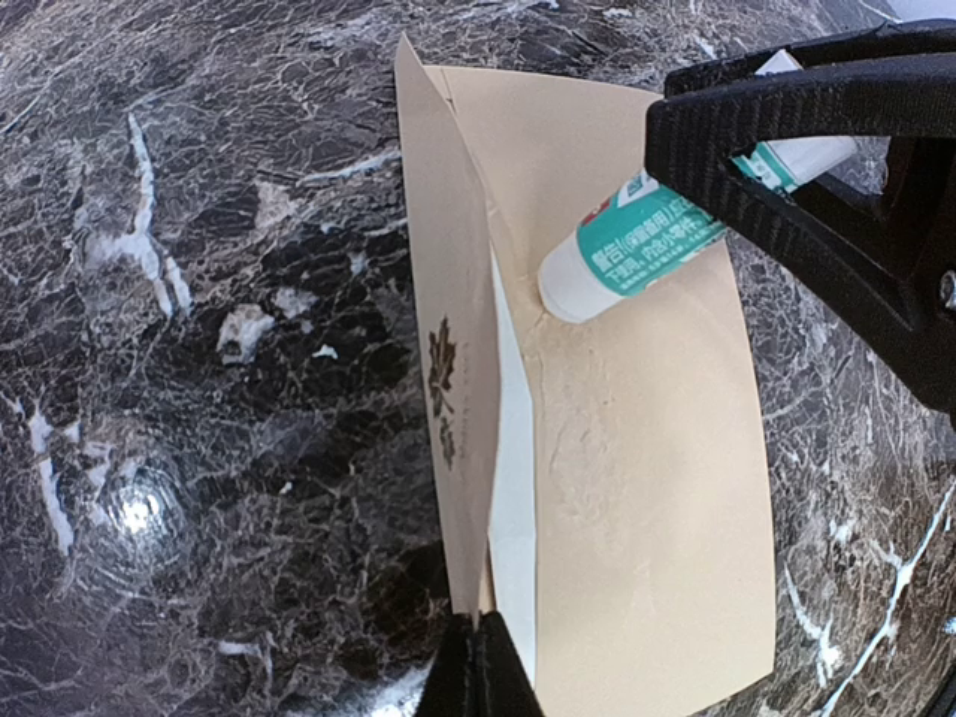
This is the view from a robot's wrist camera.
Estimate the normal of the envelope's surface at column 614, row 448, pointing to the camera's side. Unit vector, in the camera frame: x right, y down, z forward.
[0.27, -0.18, -0.95]

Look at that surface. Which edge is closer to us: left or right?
the left edge

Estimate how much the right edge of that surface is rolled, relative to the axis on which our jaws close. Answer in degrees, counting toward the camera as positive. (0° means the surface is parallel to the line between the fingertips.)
-15

